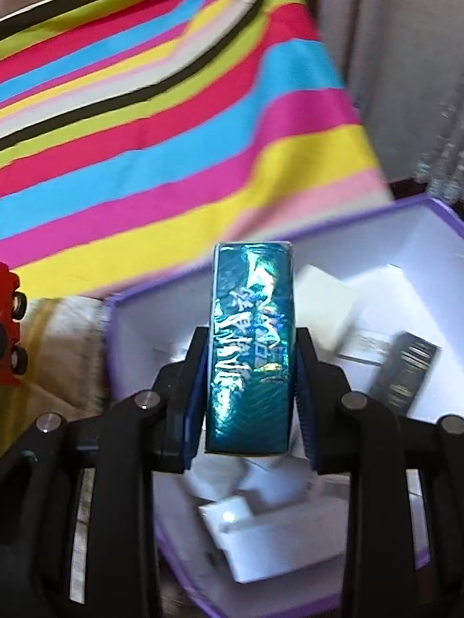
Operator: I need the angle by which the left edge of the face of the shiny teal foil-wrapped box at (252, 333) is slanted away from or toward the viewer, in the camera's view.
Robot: away by 1 degree
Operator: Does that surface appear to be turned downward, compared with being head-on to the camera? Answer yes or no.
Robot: no
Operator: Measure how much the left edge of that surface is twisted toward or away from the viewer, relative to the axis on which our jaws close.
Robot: away by 1 degree
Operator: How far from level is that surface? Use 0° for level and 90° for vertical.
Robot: 7 degrees
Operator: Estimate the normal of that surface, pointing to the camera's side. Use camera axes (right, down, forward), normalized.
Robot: x=-0.08, y=-0.33, z=-0.94
